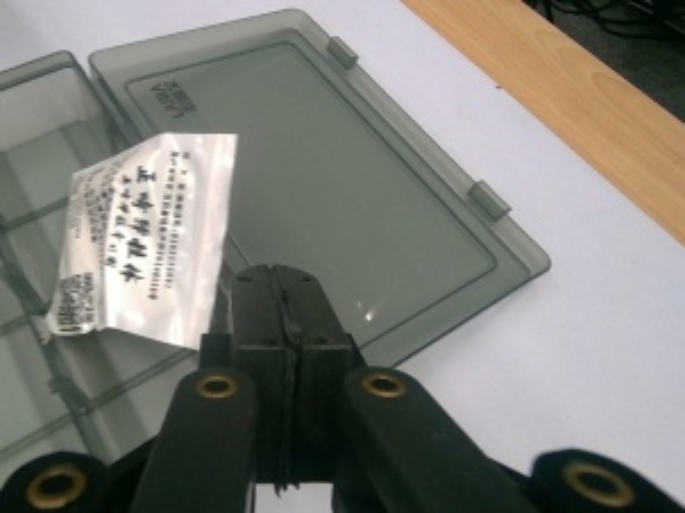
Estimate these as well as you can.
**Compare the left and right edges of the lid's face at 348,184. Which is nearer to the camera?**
left

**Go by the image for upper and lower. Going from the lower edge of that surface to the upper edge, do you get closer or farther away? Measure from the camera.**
farther away

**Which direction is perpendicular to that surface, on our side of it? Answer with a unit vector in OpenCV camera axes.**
x=0.22, y=-0.47, z=-0.85

